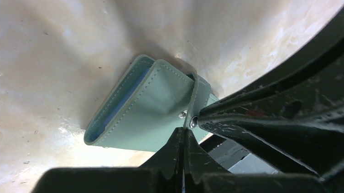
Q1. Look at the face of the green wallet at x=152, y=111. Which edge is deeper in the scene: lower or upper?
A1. Lower.

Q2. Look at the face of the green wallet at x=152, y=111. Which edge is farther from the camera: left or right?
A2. Right.

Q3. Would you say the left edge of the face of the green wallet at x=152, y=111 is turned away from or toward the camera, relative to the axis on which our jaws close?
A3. Toward.

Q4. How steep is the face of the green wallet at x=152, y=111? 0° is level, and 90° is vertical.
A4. 2°.

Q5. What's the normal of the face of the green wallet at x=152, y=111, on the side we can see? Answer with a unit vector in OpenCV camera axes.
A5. x=0.50, y=0.57, z=-0.65

